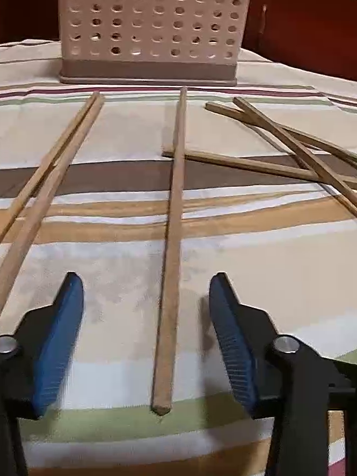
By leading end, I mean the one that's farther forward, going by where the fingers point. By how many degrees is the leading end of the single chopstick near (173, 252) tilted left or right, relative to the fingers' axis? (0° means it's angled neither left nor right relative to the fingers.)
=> 7 degrees right.
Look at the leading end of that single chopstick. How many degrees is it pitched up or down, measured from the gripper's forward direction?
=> 26 degrees up.
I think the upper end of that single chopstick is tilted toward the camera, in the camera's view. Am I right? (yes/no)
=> No.
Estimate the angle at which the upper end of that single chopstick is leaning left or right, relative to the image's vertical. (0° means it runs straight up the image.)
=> 4 degrees right.
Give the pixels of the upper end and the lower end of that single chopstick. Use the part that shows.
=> (181, 87) and (159, 416)
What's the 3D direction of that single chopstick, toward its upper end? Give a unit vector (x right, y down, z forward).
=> (0.04, -0.74, 0.67)
